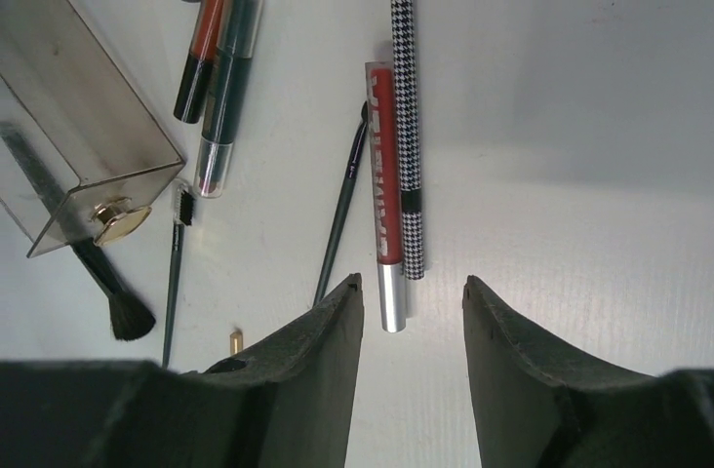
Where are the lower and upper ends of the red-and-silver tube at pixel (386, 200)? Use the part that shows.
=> (395, 332) and (377, 62)
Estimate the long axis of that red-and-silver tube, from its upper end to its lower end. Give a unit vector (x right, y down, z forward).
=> [0.09, 0.94, 0.32]
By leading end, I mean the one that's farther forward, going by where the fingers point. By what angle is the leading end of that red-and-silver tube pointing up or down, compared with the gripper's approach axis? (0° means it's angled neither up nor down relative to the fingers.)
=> Up by 58 degrees.
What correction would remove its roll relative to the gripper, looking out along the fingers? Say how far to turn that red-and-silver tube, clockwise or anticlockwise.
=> Turn it clockwise by 3 degrees.
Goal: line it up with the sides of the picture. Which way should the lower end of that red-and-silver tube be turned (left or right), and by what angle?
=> Turn it left by 4 degrees.
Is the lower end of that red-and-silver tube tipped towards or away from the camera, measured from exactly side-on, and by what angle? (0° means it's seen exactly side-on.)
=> Away from the camera by 16 degrees.
